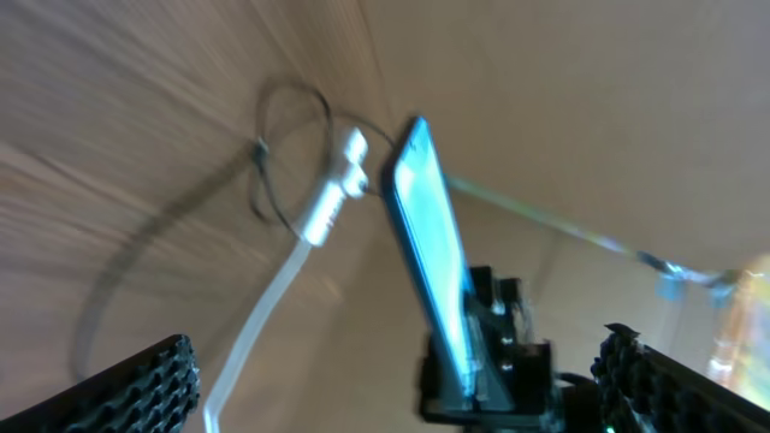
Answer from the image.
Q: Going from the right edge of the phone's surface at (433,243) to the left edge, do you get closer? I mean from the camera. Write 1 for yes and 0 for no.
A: 1
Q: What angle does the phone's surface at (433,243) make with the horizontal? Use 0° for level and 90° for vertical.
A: 29 deg
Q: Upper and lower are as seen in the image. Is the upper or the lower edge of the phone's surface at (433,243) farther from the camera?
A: the upper edge
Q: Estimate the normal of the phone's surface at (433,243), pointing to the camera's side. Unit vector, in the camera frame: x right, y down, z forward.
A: [0.91, -0.10, -0.41]
